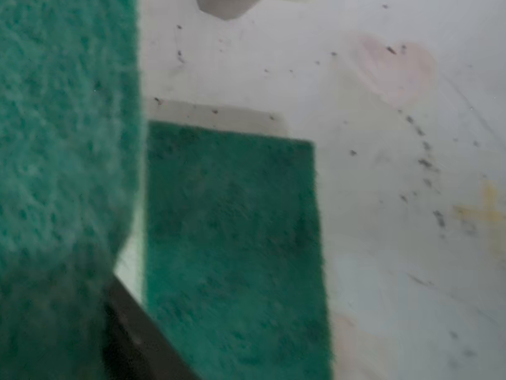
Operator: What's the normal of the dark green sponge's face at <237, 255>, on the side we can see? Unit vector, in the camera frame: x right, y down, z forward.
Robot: x=0.41, y=-0.01, z=-0.91
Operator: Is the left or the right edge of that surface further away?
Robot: the right edge
